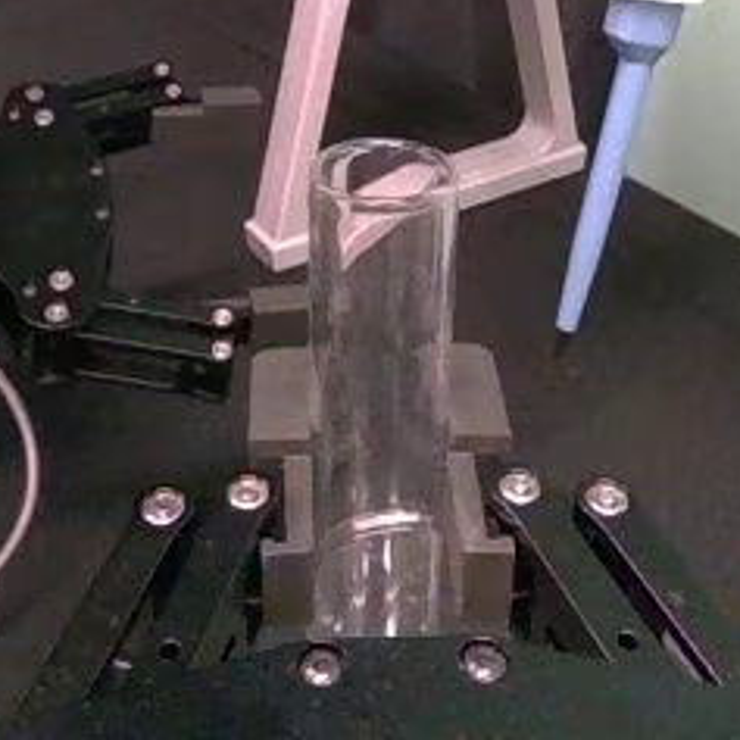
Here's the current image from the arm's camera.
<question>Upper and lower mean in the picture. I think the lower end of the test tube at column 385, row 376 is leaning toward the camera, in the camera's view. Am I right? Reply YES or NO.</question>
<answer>NO</answer>
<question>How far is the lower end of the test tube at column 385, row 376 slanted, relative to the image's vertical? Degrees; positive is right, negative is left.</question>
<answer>-2</answer>
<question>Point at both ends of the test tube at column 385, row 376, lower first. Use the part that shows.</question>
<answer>column 374, row 639 and column 395, row 139</answer>
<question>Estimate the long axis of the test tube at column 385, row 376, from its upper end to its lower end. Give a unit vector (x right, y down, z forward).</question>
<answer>[-0.04, 0.88, 0.47]</answer>
